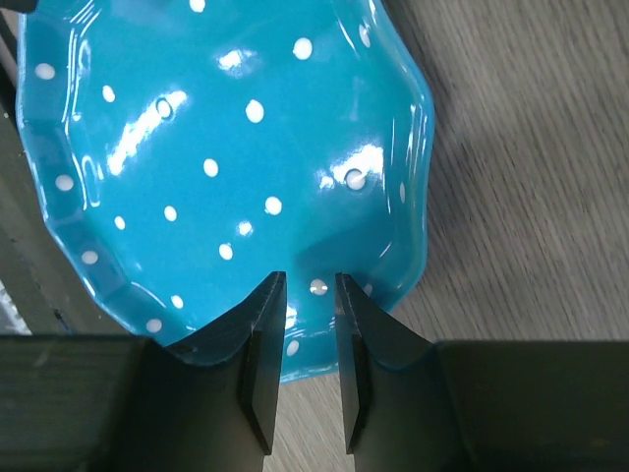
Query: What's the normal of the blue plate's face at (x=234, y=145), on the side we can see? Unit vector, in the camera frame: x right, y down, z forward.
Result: (-0.40, 0.32, -0.86)
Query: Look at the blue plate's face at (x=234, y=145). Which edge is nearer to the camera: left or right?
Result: right
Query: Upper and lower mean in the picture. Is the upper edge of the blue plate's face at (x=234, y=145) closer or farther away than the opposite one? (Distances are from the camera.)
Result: closer
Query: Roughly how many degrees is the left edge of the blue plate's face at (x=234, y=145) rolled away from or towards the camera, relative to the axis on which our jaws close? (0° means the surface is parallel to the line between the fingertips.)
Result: 23° away
